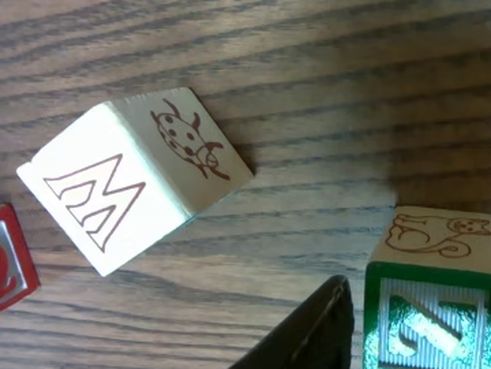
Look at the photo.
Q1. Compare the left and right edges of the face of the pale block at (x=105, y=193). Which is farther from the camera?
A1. the left edge

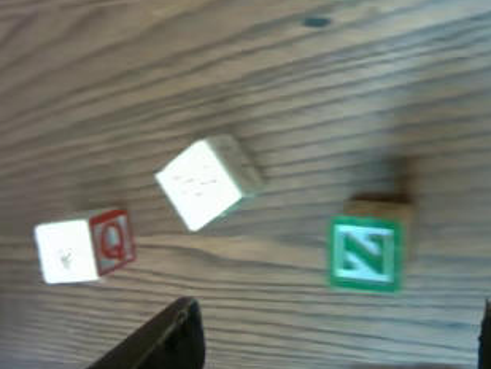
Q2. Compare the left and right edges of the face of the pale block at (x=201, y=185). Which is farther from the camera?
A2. the left edge

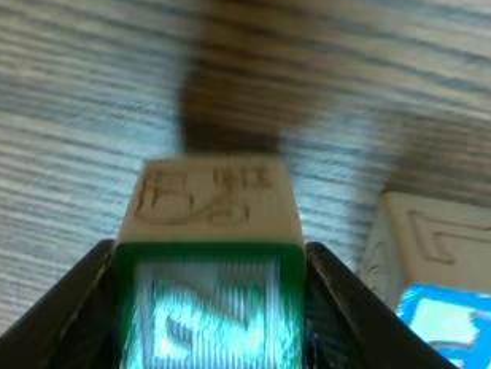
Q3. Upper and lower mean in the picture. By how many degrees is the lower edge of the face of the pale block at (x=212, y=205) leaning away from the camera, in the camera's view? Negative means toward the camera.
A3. -63

